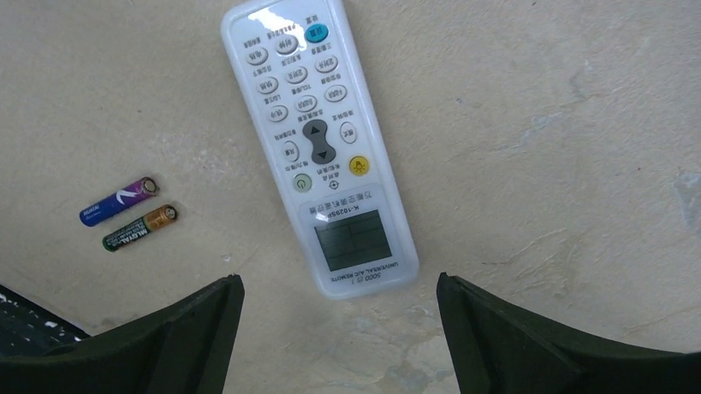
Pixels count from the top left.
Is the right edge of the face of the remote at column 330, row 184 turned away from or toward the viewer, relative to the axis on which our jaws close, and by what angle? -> 6 degrees toward the viewer
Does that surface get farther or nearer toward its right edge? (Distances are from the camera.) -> Nearer
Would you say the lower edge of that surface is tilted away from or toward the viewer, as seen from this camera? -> Away from the viewer
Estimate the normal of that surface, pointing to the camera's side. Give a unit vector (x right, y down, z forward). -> x=-0.09, y=0.26, z=-0.96
